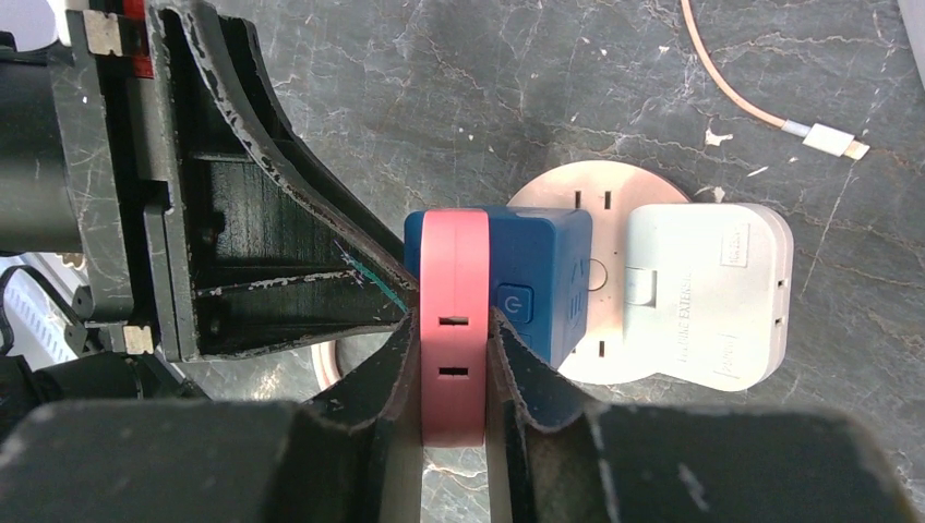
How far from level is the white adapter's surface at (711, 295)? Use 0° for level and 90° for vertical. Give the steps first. Normal (right, down, forward): [-0.79, 0.03, -0.61]
Up: [-0.43, 0.12, -0.90]
Result: 28°
